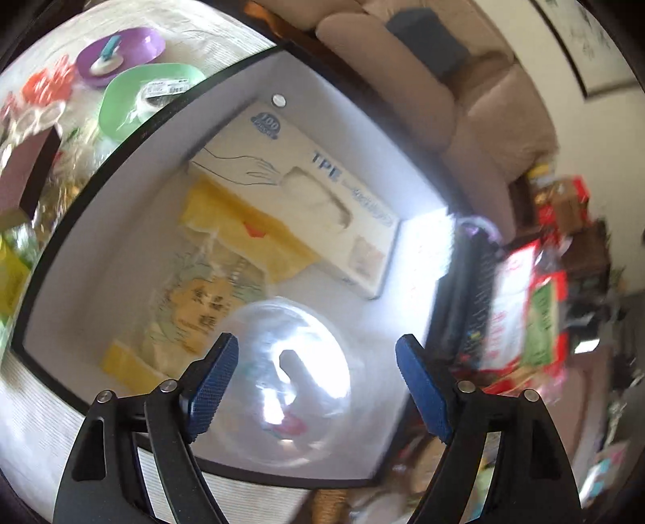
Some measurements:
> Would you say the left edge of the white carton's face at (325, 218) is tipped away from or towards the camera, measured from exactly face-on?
towards the camera
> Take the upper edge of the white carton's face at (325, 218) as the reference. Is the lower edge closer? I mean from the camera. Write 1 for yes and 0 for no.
1
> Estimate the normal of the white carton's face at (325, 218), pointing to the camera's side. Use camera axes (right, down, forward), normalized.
(0.56, -0.17, -0.81)
